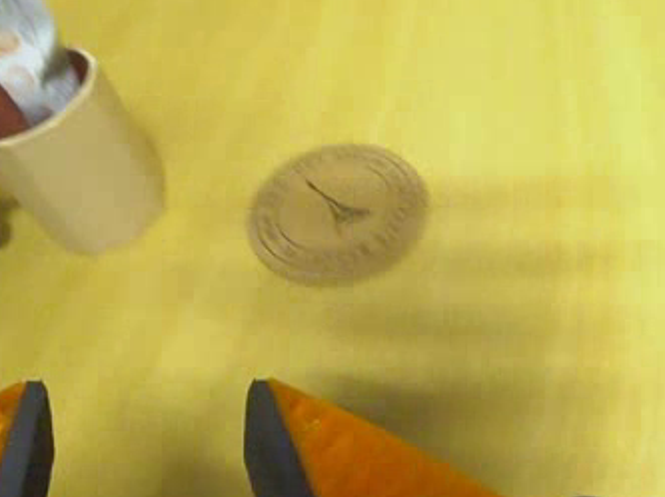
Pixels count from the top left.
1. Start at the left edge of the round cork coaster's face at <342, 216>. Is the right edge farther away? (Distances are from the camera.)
Nope
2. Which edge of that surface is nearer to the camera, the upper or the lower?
Lower
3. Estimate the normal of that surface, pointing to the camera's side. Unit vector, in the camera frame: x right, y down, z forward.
x=-0.18, y=-0.52, z=-0.83
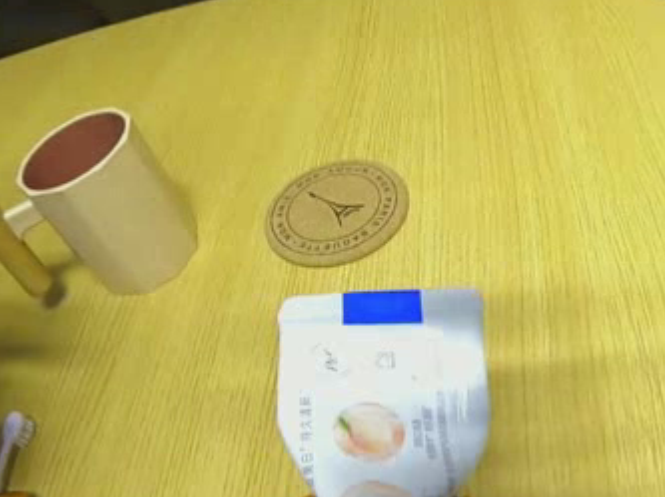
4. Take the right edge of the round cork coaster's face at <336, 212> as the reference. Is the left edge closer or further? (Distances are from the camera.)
Further
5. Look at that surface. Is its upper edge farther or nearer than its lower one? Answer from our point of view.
Farther
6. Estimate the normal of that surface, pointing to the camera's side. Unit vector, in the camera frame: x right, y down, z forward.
x=-0.28, y=-0.63, z=-0.73
